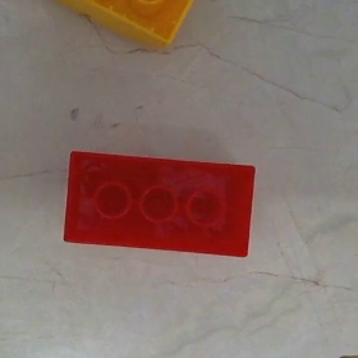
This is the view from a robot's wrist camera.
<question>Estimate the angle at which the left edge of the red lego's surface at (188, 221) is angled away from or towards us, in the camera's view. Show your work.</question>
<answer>Normal (right, down, forward): x=0.10, y=0.00, z=-1.00
Result: 7 deg towards us.</answer>
